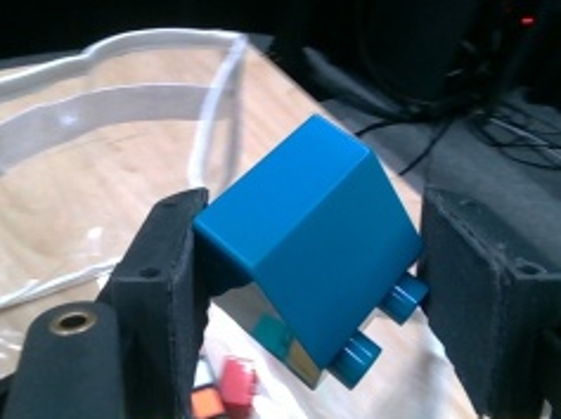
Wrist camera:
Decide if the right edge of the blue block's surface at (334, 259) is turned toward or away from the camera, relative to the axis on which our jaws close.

Away.

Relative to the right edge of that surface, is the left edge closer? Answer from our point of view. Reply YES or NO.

YES

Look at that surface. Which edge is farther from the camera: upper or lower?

Lower.

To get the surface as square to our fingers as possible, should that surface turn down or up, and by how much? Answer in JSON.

{"turn": "down", "degrees": 10}

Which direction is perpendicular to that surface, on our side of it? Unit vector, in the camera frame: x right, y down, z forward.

[0.54, 0.16, -0.83]

